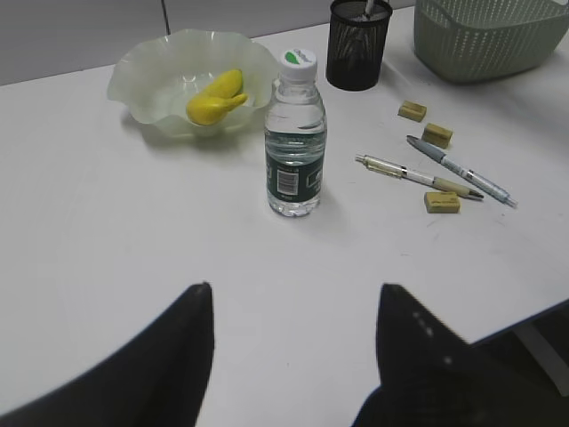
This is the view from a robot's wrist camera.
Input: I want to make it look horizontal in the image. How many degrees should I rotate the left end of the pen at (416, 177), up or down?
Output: turn it 17° down
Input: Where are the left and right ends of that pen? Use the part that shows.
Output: (355, 158) and (483, 196)
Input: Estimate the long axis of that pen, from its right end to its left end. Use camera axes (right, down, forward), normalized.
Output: (-0.90, -0.32, 0.30)
